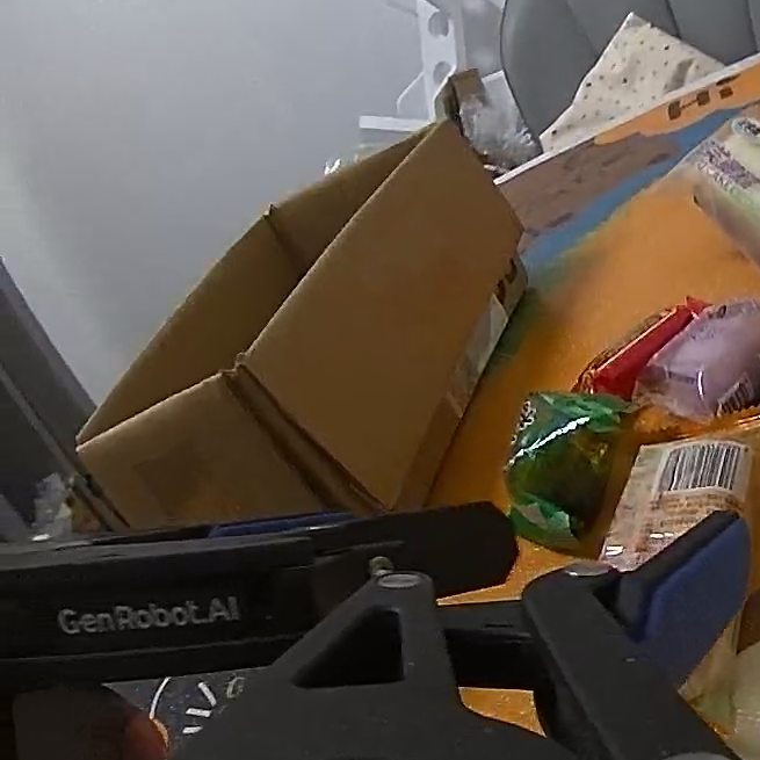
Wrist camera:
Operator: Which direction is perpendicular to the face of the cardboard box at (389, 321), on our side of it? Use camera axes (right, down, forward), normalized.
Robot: x=0.64, y=-0.33, z=-0.70
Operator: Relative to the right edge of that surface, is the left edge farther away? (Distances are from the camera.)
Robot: no
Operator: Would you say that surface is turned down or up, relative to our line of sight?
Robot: up
